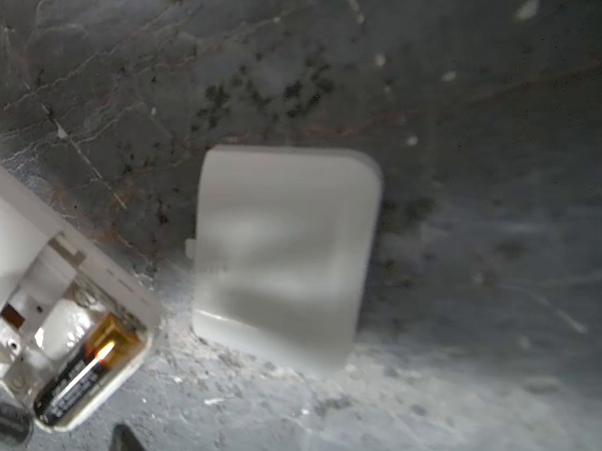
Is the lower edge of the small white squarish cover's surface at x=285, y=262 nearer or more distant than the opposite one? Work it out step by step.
Normal (right, down, forward): (-0.04, 0.26, -0.96)
Result: more distant

